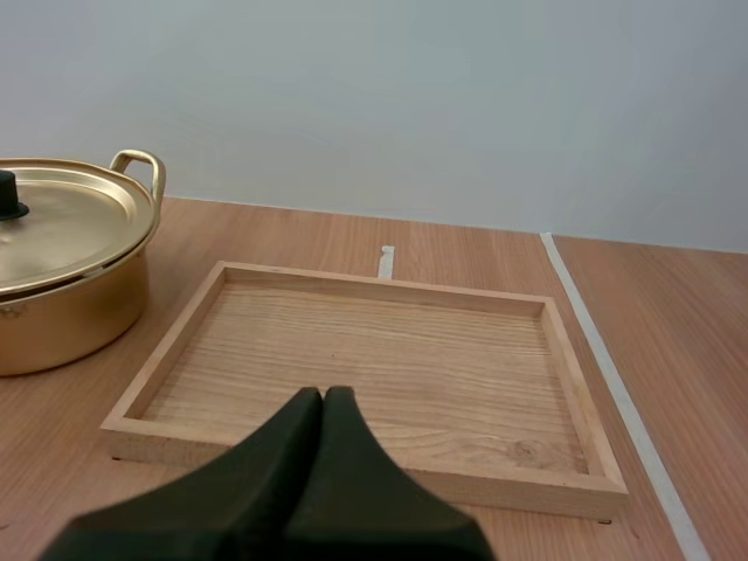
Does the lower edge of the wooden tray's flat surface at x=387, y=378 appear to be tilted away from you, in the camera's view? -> No
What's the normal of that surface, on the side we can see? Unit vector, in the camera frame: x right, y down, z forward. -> [0.07, -0.82, -0.57]
